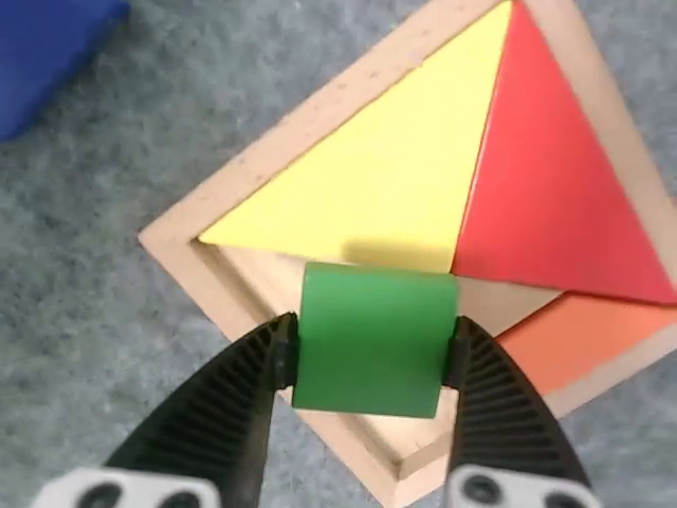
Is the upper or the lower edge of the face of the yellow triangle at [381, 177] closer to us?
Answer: Upper.
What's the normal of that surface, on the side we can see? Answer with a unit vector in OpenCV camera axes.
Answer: [0.02, 0.30, -0.95]
